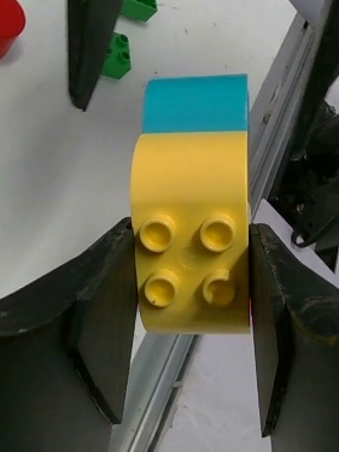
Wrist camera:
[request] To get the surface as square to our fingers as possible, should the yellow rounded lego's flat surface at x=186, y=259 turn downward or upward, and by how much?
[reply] turn it down by 38°
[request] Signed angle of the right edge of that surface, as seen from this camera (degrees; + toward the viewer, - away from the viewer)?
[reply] 6
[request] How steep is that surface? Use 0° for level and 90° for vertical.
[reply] 56°
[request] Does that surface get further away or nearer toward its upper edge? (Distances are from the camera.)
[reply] nearer
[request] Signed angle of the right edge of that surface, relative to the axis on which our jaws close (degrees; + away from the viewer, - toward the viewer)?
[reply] -2
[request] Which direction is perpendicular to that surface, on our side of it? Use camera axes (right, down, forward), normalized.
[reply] x=-0.13, y=0.31, z=-0.94
